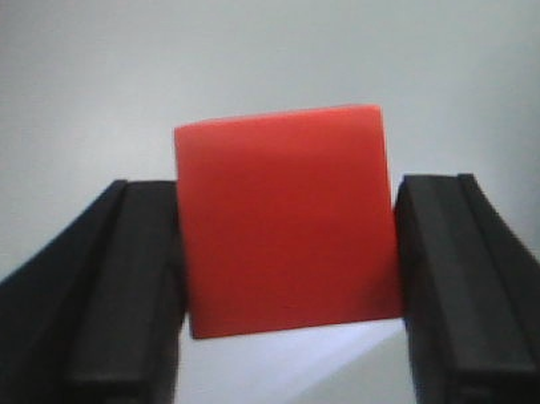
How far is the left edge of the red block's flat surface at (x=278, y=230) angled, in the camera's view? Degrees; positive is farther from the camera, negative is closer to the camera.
-3
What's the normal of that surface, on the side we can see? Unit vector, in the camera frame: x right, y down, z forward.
(0.04, -0.03, -1.00)
